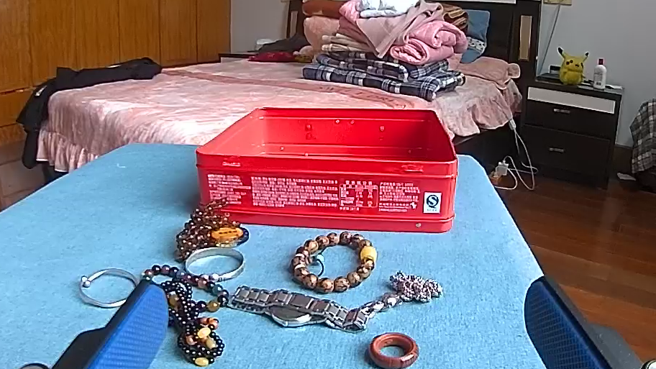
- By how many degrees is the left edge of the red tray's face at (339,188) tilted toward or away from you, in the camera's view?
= 7 deg away from me.
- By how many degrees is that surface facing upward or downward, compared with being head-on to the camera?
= 21 deg downward.
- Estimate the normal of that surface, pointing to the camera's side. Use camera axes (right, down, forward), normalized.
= (-0.13, 0.34, -0.93)
